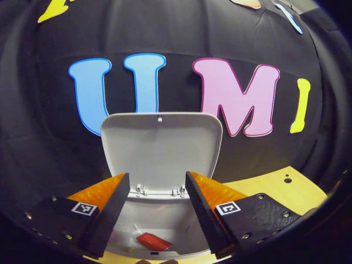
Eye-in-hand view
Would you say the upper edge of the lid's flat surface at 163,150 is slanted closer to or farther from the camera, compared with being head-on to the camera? Closer to the camera.
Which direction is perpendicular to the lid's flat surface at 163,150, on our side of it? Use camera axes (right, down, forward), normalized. x=0.06, y=0.44, z=-0.90
